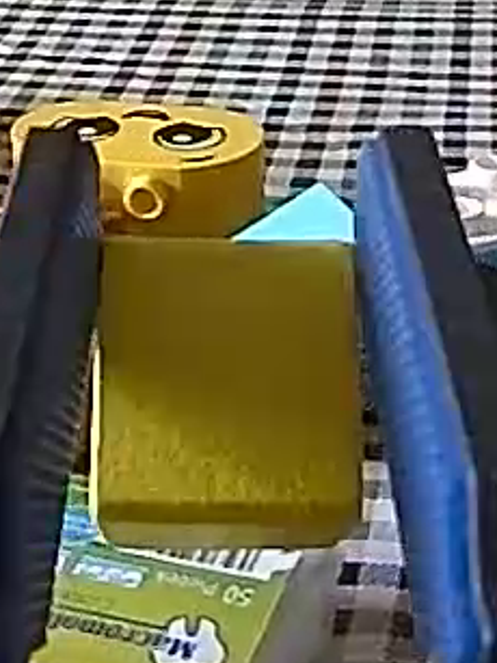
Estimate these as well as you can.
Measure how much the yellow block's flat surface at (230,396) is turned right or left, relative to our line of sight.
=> 1° right
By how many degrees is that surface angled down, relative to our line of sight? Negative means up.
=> -4
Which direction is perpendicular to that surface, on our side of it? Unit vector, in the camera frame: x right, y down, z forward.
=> x=0.03, y=-0.11, z=-0.99
